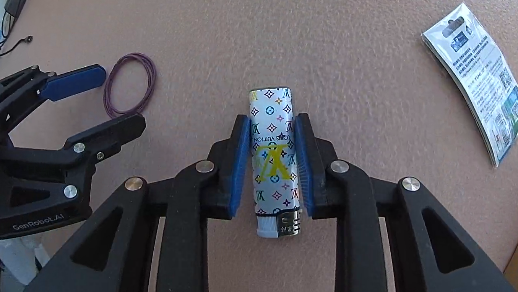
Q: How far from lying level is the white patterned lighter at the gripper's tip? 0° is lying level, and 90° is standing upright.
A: 2°
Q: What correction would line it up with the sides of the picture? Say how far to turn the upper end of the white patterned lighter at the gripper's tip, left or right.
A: turn it 4° right
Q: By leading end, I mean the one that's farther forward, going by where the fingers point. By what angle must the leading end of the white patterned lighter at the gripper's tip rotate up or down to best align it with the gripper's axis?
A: turn it 54° down
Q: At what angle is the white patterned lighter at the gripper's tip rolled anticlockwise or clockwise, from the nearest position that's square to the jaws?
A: 5° anticlockwise
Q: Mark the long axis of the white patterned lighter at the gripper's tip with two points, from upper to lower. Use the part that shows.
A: <269, 88> and <280, 237>
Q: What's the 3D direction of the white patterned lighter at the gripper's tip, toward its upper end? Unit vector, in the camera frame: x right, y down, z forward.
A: [-0.06, -1.00, 0.01]
